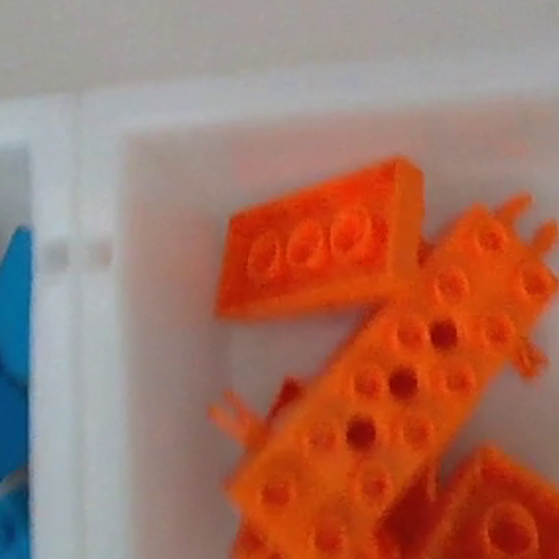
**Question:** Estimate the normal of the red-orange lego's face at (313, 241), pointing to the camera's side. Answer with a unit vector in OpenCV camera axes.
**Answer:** [-0.64, -0.08, -0.77]

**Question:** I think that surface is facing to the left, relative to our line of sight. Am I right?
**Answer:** Yep.

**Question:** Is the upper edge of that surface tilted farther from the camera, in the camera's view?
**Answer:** Yep.

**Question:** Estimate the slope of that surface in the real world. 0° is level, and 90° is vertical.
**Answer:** 27°.

